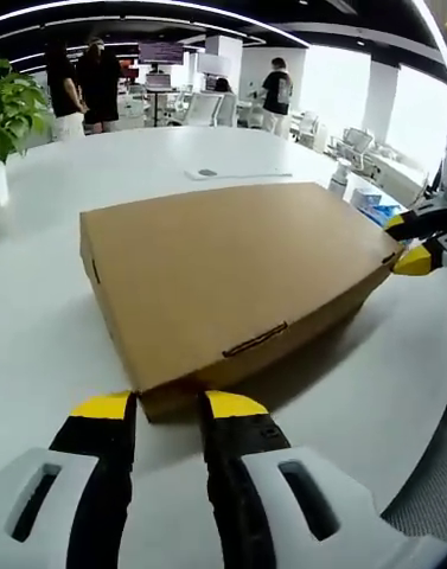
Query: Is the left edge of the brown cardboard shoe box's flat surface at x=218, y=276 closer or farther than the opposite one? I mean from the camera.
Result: Closer
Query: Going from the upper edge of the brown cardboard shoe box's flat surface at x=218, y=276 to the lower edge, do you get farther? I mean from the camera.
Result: No
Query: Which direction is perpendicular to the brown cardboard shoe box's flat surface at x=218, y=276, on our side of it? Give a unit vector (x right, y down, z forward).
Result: [0.18, -0.67, -0.72]
